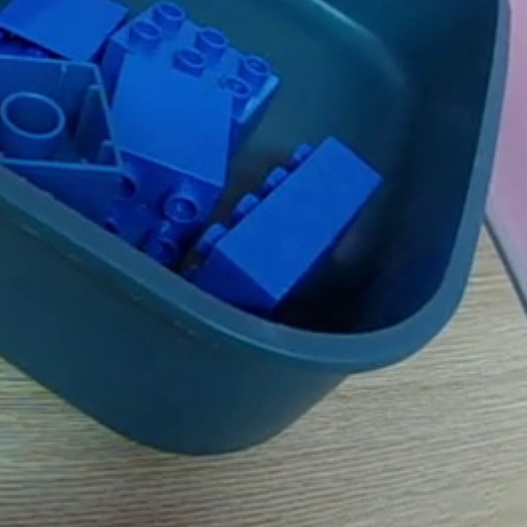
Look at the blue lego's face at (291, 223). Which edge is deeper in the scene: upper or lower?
Upper
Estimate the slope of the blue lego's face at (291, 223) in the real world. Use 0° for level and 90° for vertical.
2 degrees
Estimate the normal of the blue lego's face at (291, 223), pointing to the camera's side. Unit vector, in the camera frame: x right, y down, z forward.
x=0.44, y=-0.57, z=-0.69
